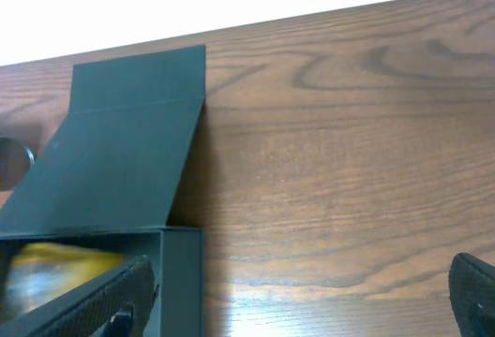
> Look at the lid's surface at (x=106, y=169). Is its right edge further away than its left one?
Nope.
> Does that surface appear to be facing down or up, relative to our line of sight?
Up.
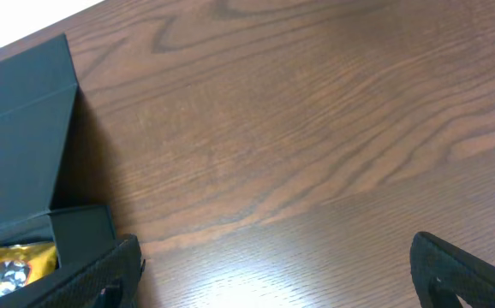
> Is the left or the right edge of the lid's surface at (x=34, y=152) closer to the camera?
The right edge.
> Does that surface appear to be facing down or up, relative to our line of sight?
Up.
